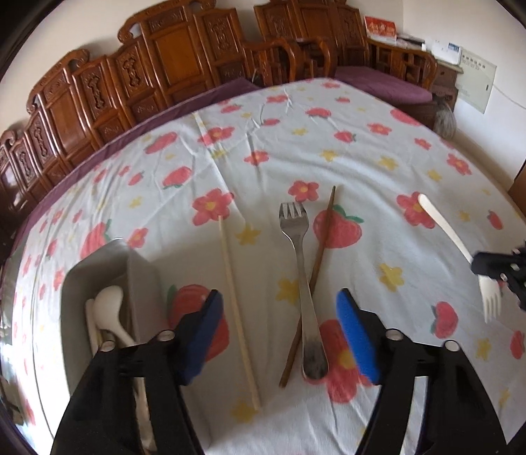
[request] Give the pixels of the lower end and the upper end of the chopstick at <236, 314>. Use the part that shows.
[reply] <260, 410> and <221, 216>
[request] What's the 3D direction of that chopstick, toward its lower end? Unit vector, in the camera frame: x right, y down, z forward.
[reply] [0.21, 0.77, -0.60]
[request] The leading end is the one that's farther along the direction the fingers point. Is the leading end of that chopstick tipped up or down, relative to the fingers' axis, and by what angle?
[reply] Up by 40°
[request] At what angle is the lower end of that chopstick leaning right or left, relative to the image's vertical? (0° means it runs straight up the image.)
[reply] Right by 11°
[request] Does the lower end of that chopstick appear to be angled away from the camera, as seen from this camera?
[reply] No
